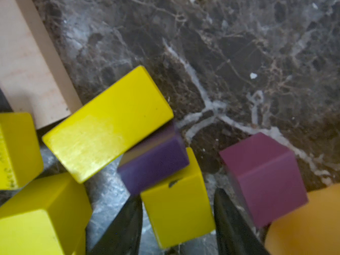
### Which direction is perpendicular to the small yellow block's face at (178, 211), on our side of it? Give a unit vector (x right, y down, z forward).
(0.02, 0.28, -0.96)

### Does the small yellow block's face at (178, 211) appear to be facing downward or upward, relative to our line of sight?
Downward.

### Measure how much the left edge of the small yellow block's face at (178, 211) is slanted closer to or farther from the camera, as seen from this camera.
Closer to the camera by 5°.

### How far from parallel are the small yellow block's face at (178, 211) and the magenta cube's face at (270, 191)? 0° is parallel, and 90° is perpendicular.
2°.

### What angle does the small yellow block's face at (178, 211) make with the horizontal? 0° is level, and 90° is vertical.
2°.

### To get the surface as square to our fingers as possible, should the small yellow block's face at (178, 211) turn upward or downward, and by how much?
Turn it downward by 18°.

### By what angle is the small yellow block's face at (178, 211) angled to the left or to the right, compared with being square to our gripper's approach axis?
To the right by 4°.

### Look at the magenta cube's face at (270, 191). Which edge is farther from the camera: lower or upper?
The lower edge.

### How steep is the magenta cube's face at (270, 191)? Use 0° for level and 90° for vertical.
3°.

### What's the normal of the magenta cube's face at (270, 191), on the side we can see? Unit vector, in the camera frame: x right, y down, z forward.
(0.02, 0.25, -0.97)

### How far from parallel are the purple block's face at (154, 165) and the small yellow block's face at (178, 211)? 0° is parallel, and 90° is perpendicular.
2°.

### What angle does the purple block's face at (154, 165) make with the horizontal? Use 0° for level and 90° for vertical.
3°.

